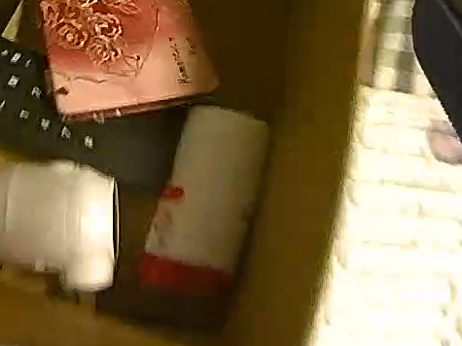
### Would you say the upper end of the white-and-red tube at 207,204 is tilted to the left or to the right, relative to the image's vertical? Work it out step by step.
Ends: upper 233,109; lower 180,297
Result: Right.

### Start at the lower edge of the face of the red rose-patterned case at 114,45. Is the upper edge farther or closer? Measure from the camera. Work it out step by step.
Normal (right, down, forward): [0.22, -0.30, -0.93]
Result: Farther.

